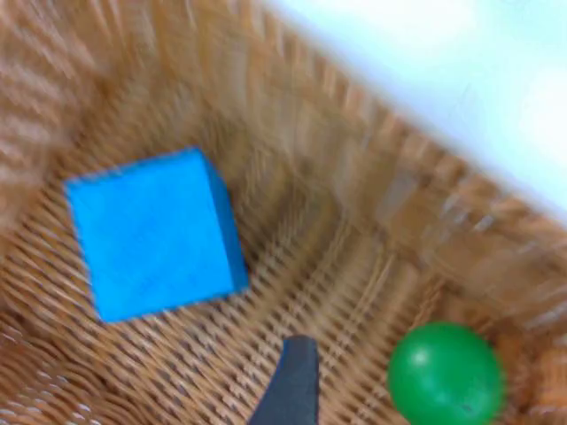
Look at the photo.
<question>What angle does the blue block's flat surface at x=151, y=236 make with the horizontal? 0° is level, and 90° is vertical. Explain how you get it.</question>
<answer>Normal (right, down, forward): (-0.02, -0.02, -1.00)
Up: (-0.03, -0.07, -1.00)
Result: 3 deg.</answer>
